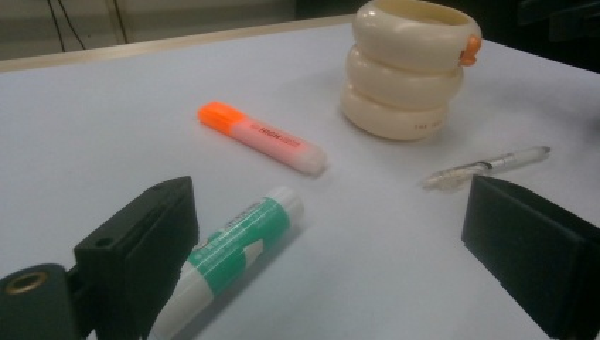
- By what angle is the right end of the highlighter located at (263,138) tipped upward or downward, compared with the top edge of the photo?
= 25 degrees down.
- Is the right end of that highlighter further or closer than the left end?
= Closer.
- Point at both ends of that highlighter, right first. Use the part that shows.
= (324,166) and (199,107)
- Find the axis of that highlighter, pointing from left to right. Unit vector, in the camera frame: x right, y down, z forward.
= [0.83, 0.41, -0.37]
